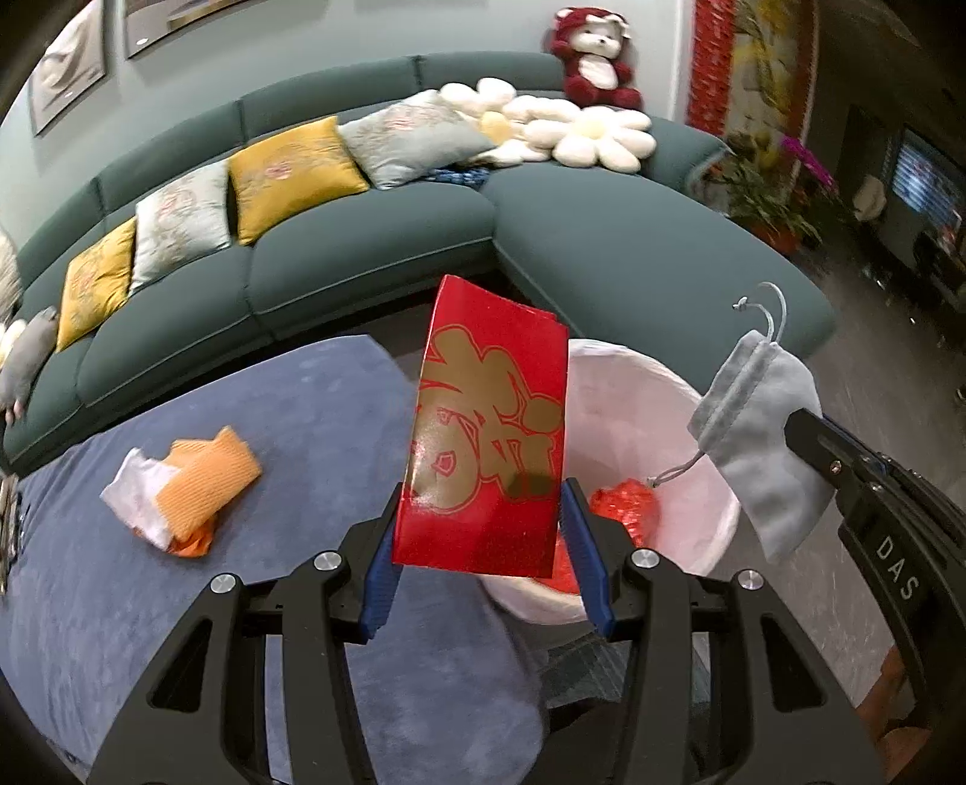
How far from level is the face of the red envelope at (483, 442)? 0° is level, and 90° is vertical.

35 deg

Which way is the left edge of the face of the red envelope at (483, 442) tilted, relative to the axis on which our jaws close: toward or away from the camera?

Toward

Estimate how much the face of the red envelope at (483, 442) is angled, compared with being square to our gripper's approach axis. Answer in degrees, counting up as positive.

33

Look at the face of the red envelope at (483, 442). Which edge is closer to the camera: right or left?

Left

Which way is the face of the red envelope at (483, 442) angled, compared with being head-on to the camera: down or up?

Up

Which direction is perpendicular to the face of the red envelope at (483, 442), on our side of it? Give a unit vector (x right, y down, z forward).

[0.42, -0.28, -0.87]

